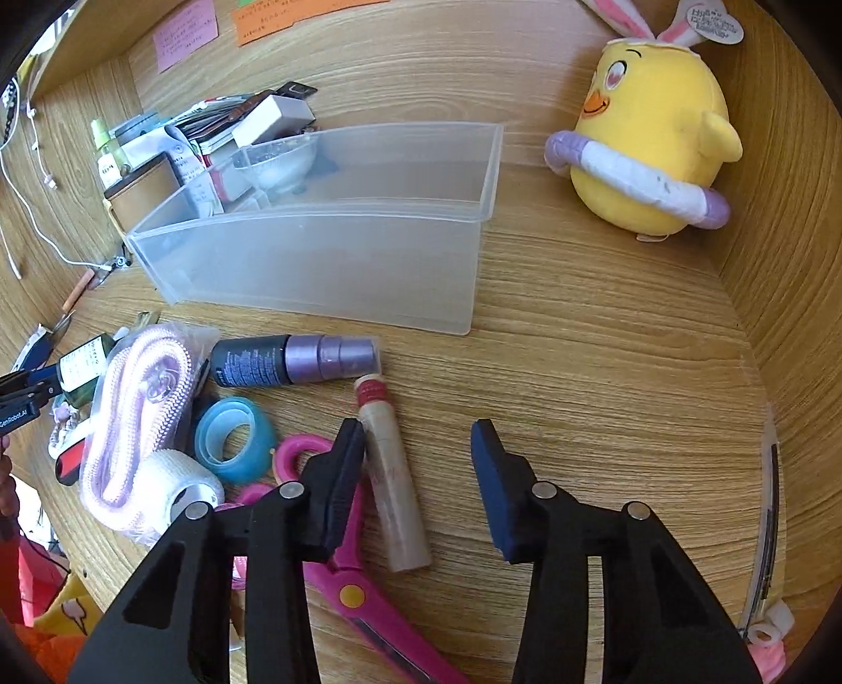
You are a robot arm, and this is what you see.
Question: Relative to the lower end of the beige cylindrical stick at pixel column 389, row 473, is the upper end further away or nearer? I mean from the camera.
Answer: Further away.

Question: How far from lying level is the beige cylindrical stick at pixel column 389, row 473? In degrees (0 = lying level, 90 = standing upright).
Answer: 4°.

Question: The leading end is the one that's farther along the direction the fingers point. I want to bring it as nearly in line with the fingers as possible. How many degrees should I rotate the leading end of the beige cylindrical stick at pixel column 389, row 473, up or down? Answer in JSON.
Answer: {"turn": "down", "degrees": 39}

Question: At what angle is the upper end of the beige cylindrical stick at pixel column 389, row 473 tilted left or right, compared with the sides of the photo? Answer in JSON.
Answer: {"direction": "left", "degrees": 13}

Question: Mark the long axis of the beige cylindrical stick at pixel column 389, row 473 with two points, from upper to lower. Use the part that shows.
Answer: column 369, row 374 and column 412, row 569

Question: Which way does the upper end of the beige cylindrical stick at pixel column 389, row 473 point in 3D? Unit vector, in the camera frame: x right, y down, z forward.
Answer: x=-0.24, y=-0.78, z=0.58

